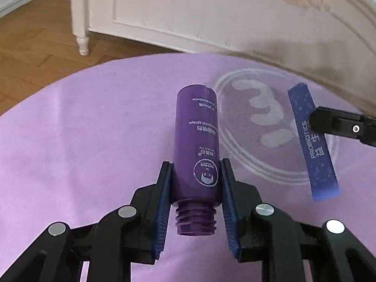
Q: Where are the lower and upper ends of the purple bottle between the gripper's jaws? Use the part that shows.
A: column 196, row 236 and column 198, row 84
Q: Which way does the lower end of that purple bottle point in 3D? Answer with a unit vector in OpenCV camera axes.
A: x=-0.03, y=0.88, z=-0.48
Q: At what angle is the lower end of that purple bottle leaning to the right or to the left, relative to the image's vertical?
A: 1 degree left
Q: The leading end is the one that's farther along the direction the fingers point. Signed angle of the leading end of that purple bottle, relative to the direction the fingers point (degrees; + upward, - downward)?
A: 38
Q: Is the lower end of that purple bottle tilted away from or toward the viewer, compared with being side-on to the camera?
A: Toward
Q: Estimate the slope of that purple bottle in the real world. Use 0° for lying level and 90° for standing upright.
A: 8 degrees
